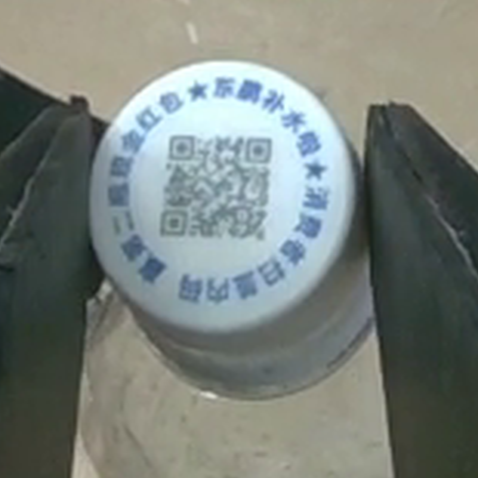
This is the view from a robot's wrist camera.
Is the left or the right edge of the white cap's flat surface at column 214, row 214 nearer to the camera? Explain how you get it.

Normal (right, down, forward): x=-0.21, y=-0.21, z=-0.95
Result: the right edge

